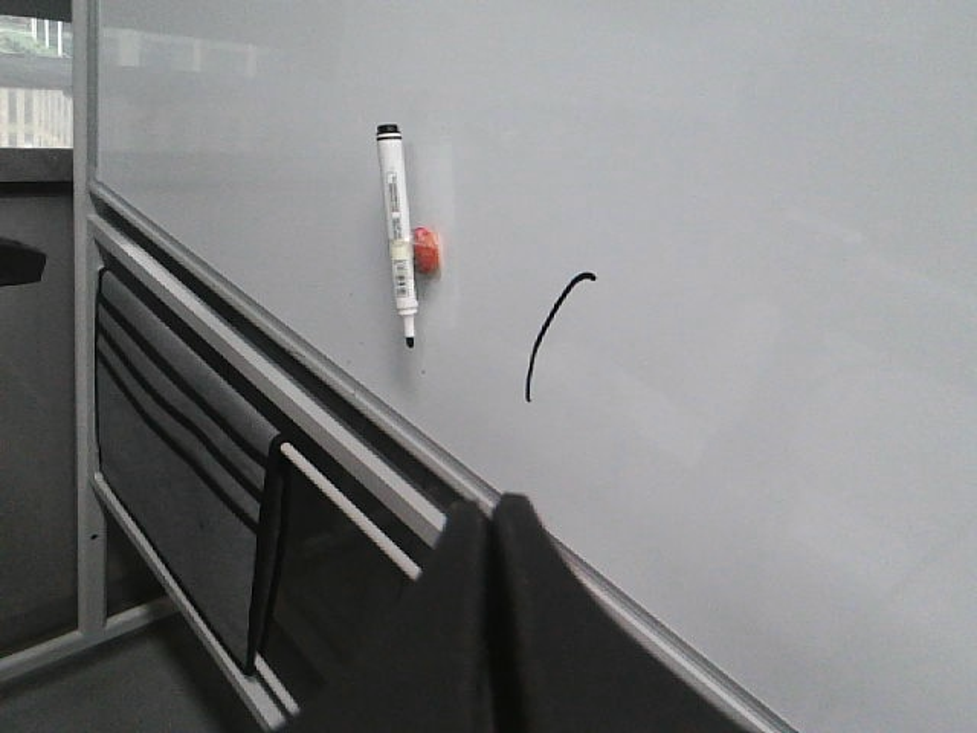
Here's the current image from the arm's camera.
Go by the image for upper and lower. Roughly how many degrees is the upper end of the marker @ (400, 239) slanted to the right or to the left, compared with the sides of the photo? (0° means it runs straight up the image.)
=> Left by 5°.
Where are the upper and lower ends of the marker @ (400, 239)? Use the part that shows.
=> (389, 124) and (410, 347)
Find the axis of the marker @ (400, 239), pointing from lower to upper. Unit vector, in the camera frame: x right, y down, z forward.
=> [-0.07, -0.98, -0.20]
